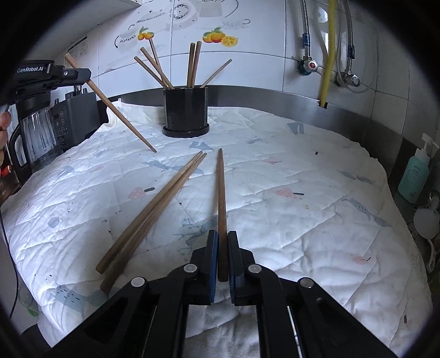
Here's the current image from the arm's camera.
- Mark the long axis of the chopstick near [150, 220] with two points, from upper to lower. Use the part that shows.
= [205, 153] and [102, 291]
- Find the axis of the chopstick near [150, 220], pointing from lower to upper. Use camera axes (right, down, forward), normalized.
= (0.25, -0.50, 0.83)
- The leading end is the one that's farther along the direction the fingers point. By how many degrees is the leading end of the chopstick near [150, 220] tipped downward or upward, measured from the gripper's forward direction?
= upward by 20°
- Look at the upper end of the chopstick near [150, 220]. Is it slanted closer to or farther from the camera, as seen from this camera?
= farther from the camera
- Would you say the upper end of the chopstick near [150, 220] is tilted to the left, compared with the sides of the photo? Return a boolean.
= false
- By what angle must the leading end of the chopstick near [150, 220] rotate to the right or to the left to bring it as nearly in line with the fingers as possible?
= turn it to the left by 15°
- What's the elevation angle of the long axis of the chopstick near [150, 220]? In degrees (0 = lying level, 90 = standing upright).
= 1°
